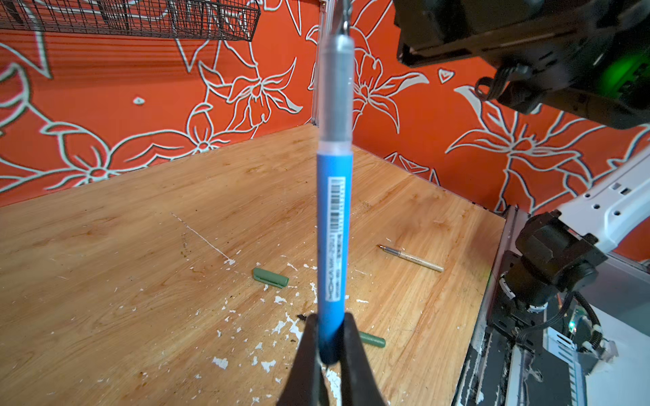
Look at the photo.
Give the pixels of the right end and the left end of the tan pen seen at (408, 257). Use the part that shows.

(443, 270) and (377, 245)

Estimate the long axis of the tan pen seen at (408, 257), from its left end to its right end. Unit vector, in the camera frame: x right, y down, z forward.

x=0.93, y=0.30, z=-0.23

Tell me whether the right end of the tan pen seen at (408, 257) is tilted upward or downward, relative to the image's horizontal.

Down

